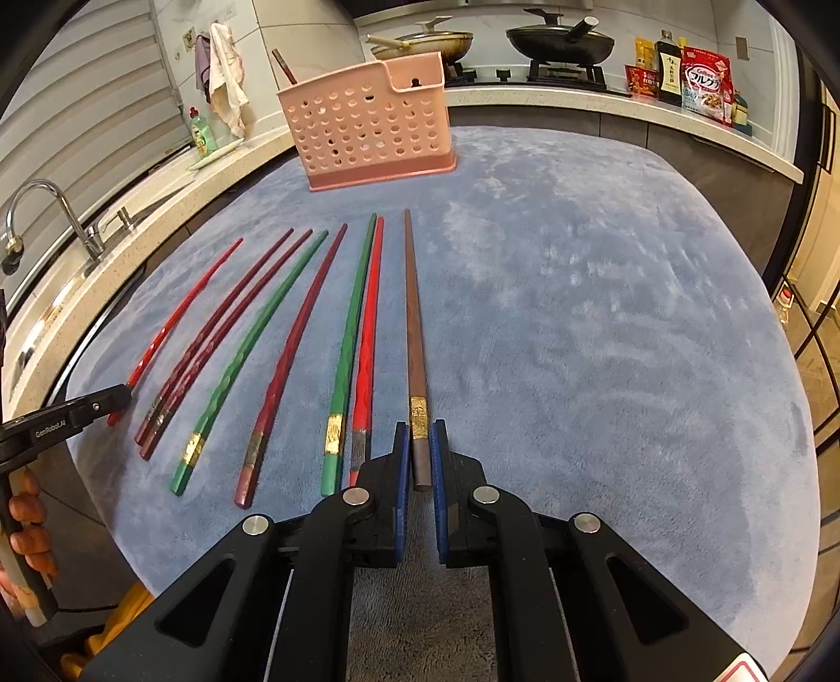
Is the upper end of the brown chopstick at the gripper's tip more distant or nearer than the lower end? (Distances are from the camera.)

more distant

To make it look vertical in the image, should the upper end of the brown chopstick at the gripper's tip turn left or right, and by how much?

turn it right by 3°

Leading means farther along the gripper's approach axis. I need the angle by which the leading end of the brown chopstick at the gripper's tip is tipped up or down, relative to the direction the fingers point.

up by 33°

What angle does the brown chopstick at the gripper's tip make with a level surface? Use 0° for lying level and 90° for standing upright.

3°

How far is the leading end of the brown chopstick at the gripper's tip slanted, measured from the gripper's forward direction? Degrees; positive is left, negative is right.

4

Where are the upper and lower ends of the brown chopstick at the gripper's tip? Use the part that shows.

(407,210) and (423,491)

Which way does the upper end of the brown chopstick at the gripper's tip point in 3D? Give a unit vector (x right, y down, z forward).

[-0.05, -0.71, 0.70]

